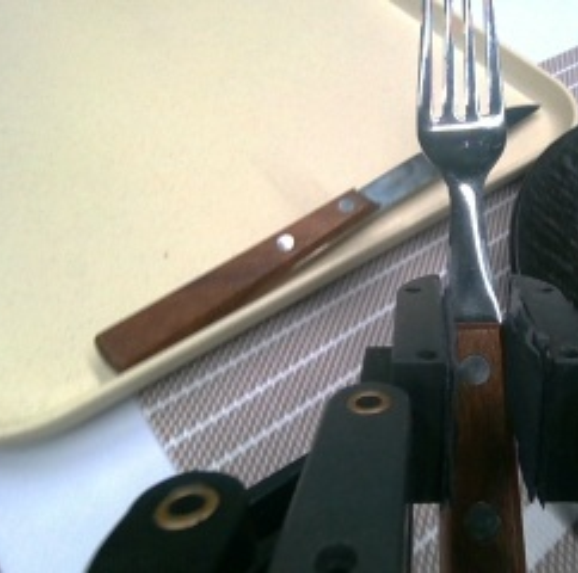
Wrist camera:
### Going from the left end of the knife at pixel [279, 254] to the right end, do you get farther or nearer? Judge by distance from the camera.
farther

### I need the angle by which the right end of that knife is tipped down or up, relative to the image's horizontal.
up by 31°

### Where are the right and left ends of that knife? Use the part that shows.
[432, 161] and [106, 360]

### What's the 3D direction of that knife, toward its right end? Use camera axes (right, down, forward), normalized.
[0.78, -0.53, 0.34]

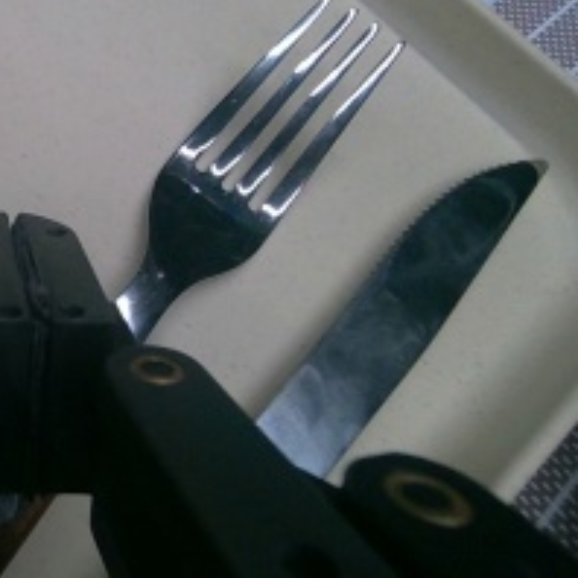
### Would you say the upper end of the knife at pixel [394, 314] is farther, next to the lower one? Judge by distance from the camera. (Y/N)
Y

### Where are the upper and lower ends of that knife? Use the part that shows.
[515, 151] and [286, 458]

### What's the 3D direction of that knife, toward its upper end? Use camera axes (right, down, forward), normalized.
[0.49, -0.62, 0.61]

